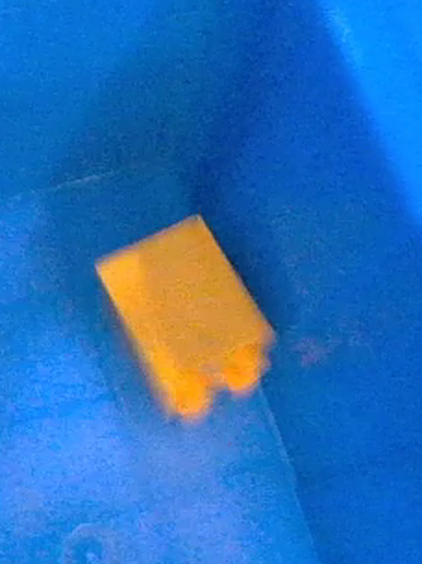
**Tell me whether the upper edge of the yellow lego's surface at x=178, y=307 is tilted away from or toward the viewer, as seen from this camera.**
Away from the viewer

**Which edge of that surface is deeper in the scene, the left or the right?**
The right edge

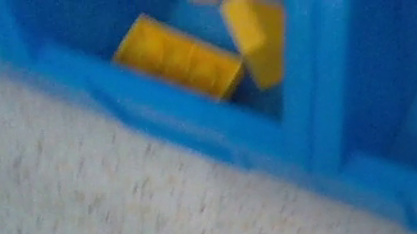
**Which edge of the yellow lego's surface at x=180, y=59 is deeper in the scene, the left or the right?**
The left edge

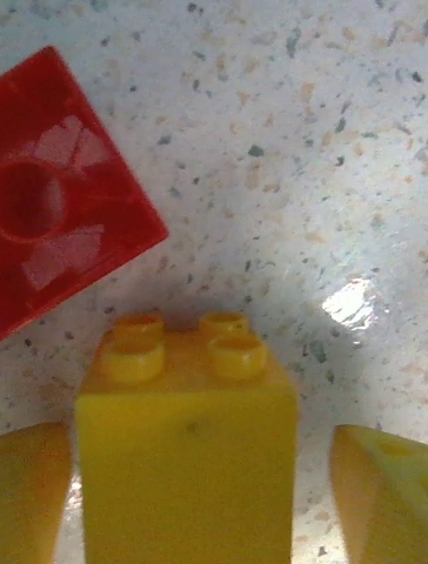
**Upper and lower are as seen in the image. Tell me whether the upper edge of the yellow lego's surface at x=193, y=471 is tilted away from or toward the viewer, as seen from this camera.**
Toward the viewer

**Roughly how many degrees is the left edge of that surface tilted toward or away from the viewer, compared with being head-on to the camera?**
Toward the viewer by 5 degrees

